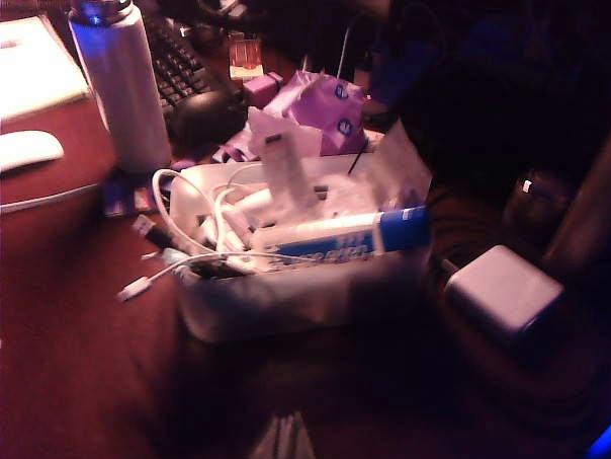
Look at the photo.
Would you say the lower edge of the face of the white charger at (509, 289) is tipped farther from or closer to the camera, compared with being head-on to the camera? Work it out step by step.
Normal (right, down, forward): x=0.00, y=-0.72, z=-0.69
Result: closer
